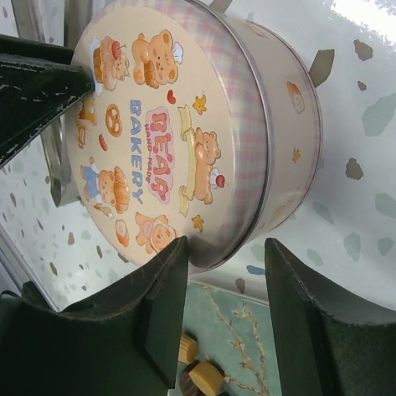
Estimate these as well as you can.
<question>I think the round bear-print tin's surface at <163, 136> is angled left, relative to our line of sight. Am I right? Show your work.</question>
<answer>Normal (right, down, forward): [-0.67, 0.21, -0.71]
Result: yes</answer>
